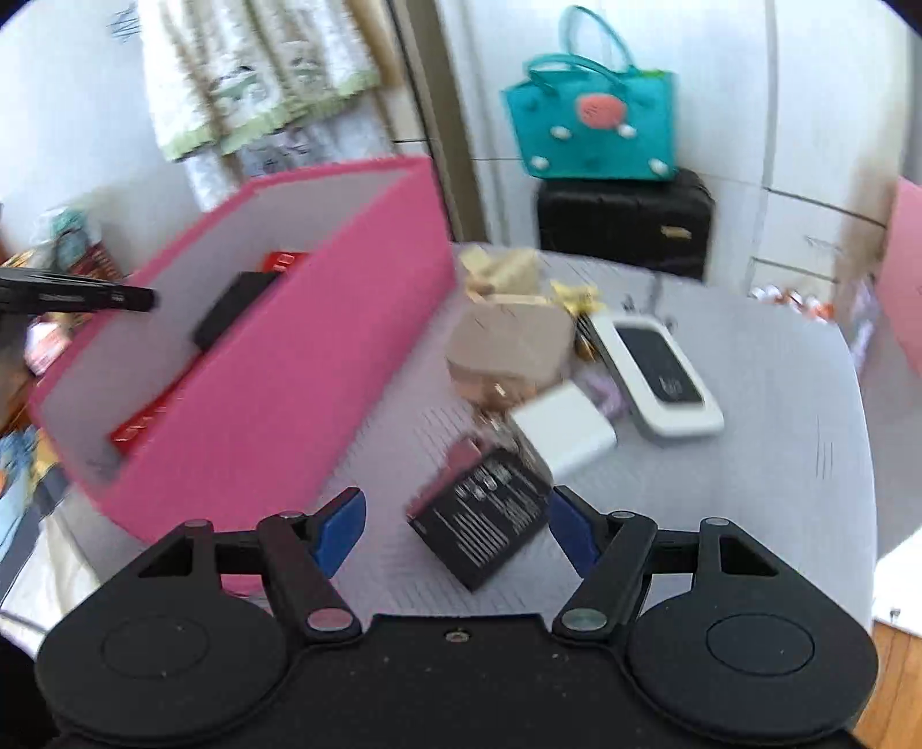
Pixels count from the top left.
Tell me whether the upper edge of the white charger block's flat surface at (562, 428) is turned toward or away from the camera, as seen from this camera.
Away.

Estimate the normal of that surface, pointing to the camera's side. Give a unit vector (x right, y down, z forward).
x=-0.13, y=-0.63, z=-0.77

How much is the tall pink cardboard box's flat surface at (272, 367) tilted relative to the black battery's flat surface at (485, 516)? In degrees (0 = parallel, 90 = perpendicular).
86°.

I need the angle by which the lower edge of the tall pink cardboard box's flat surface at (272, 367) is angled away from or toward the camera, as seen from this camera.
12° away.

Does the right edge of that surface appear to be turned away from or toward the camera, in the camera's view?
Away.

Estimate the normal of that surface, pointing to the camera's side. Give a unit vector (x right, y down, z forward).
x=0.90, y=0.18, z=-0.40

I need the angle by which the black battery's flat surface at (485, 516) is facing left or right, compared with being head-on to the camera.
4° left.

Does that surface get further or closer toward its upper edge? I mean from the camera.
Further.

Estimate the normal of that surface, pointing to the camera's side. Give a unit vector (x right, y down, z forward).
x=-0.12, y=-0.64, z=-0.75

